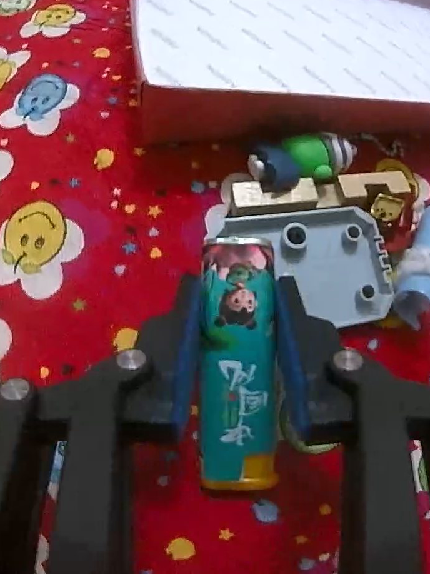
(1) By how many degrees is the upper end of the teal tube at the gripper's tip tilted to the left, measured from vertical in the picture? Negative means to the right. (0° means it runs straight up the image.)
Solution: -1
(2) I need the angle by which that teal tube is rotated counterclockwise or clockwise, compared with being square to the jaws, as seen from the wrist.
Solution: CW by 1°
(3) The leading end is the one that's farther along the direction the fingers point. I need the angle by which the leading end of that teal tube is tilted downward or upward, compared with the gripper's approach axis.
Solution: up by 50°
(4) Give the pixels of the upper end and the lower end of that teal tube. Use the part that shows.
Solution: <239, 238> and <236, 490>
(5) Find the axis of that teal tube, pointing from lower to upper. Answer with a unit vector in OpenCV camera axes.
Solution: (0.03, -0.98, 0.18)
